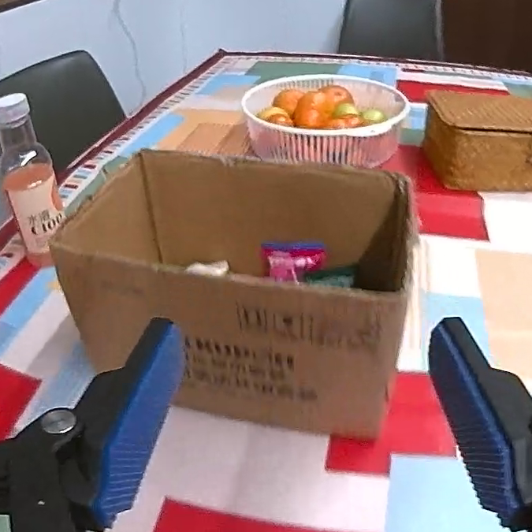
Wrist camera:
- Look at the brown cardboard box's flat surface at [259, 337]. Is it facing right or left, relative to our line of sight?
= left
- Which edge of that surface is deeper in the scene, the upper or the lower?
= the lower edge
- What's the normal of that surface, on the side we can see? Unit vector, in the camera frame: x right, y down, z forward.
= [-0.27, 0.63, -0.73]
